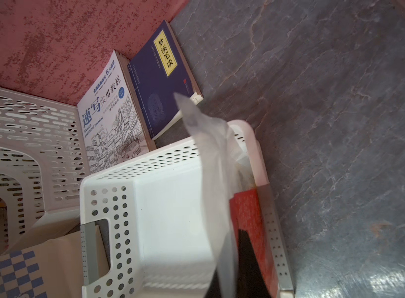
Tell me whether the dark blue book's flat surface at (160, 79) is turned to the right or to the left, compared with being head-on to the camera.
left

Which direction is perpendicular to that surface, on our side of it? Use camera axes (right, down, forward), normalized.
[-0.60, -0.06, -0.79]

